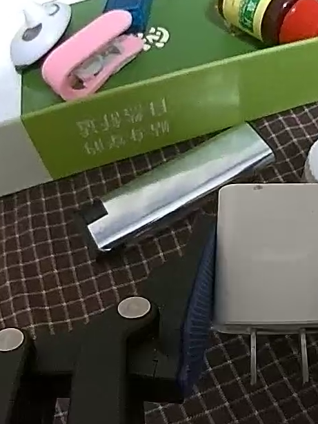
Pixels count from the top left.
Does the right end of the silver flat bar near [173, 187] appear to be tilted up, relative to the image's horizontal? yes
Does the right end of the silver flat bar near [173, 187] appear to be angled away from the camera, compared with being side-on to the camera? yes
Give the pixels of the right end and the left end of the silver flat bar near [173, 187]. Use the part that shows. [262, 133] and [84, 240]
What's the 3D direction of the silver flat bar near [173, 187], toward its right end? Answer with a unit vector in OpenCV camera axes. (0.85, -0.52, 0.14)
